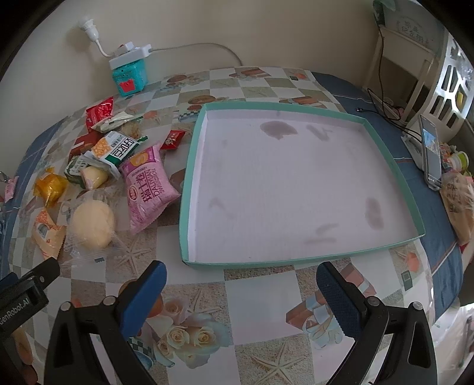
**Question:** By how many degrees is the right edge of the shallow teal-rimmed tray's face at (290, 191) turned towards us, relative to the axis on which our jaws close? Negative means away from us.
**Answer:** -1

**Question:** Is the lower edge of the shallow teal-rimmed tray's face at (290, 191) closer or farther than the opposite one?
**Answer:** closer

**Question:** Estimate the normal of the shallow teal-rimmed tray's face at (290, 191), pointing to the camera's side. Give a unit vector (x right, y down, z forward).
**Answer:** (0.00, -0.54, -0.84)

